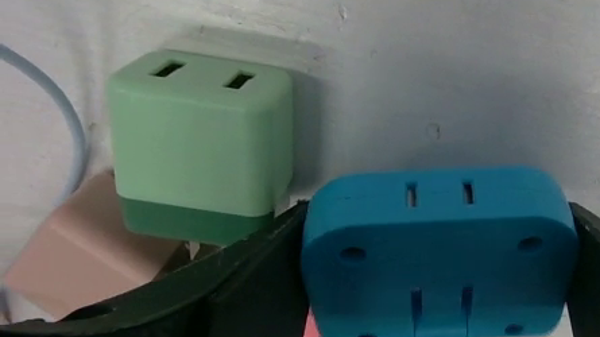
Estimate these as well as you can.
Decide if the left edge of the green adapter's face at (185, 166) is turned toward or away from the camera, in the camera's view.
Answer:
away
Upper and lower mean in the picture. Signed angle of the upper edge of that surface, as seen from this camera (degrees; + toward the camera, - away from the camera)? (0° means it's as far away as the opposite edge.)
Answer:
31
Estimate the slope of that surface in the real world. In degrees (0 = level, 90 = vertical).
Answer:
4°
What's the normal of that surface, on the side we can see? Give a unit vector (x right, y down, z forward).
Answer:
[-0.28, 0.46, -0.84]
